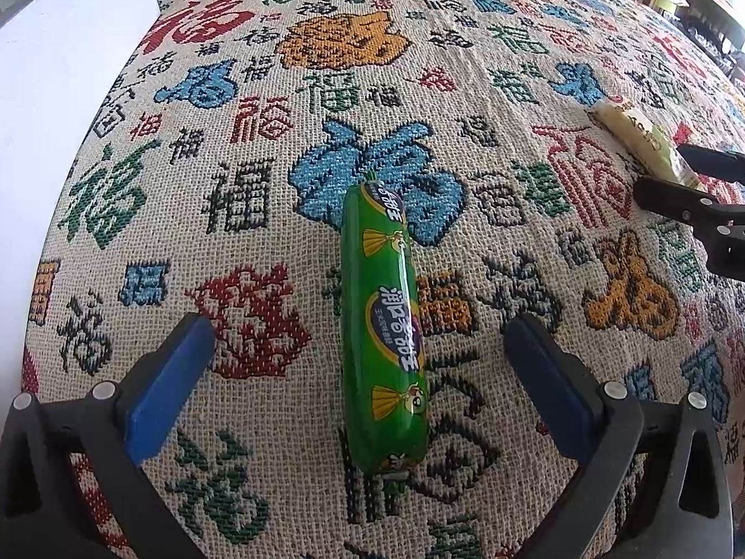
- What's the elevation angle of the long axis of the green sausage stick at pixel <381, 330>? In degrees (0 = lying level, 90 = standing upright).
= 2 deg
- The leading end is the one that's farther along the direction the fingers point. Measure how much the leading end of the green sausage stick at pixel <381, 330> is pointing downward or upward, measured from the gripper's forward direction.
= 43 deg upward
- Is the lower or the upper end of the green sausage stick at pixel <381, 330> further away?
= The upper end
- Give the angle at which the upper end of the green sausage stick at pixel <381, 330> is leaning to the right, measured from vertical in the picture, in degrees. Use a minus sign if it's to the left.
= -3
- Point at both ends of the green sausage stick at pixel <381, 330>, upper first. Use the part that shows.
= <371, 178> and <388, 479>
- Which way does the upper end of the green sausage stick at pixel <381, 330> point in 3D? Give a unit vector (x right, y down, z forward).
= (-0.05, -0.93, 0.36)
